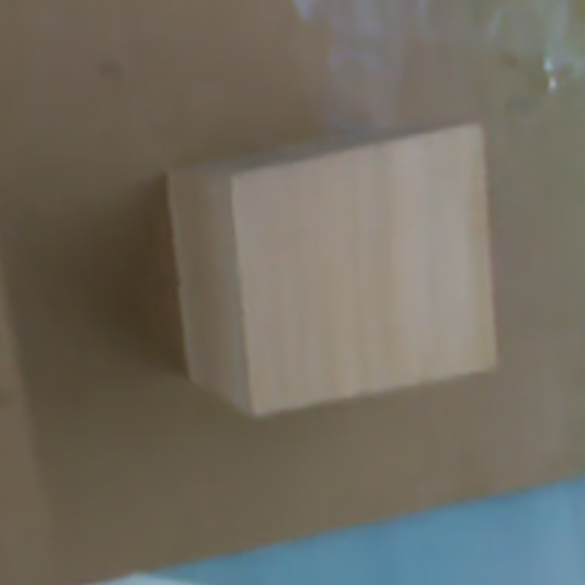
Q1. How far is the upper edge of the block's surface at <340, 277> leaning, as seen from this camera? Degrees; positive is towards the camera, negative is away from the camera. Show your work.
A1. Normal (right, down, forward): (0.33, 0.10, -0.94)
Result: 6

